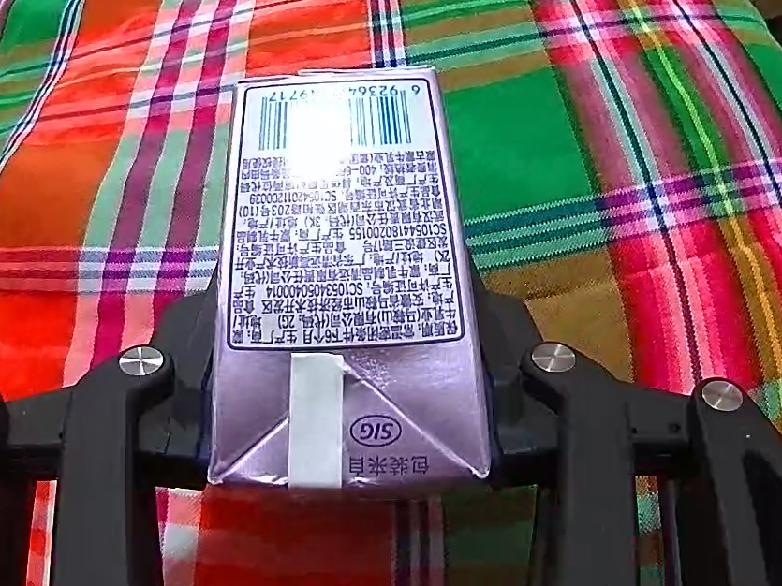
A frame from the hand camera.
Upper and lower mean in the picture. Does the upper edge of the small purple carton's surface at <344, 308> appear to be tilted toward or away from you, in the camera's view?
away
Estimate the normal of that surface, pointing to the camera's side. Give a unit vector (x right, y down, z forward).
(-0.01, -0.33, -0.94)
